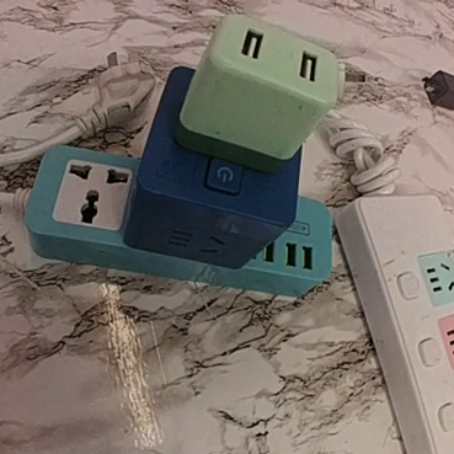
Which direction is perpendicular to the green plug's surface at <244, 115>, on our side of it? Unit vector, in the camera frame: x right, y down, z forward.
[-0.15, 0.89, -0.44]
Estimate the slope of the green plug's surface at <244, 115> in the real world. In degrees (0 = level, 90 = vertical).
89 deg
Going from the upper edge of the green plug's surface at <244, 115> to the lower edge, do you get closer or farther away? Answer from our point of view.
farther away
